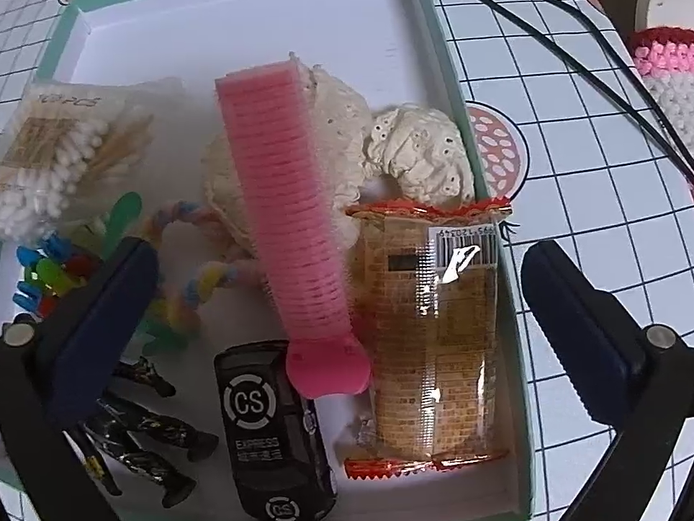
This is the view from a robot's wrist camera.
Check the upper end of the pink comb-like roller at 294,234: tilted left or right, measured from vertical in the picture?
left

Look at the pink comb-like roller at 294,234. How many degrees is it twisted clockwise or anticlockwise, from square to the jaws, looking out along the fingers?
11 deg anticlockwise

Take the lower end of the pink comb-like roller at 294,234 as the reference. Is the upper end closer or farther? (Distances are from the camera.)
closer

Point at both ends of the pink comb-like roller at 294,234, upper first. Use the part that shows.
256,67 and 339,398

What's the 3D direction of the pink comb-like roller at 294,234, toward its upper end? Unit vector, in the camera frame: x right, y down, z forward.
(-0.18, -0.85, -0.50)

